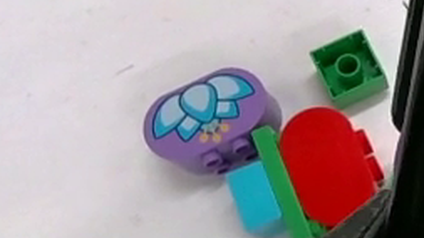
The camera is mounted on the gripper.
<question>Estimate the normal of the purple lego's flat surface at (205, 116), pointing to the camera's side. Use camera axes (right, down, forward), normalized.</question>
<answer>(-0.33, -0.30, -0.89)</answer>
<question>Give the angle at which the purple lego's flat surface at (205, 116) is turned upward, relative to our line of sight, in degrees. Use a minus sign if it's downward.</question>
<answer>19</answer>
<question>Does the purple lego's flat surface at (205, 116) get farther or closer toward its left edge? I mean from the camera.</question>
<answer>Farther.</answer>
